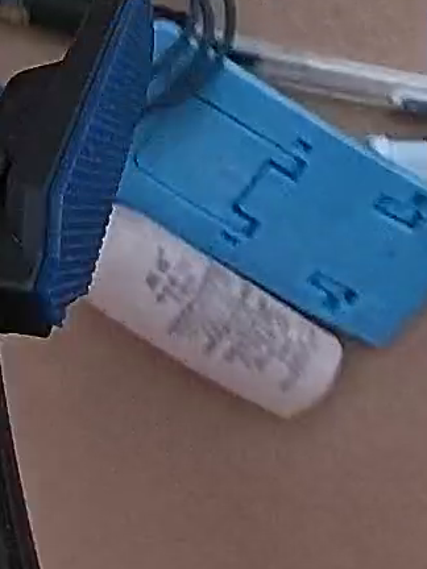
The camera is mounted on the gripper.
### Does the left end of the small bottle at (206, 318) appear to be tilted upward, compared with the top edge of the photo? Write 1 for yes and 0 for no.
1

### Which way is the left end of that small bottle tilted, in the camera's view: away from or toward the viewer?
Toward

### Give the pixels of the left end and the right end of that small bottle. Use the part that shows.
(90, 235) and (329, 393)

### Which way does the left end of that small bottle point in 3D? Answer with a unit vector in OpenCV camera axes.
(-0.79, -0.57, -0.23)

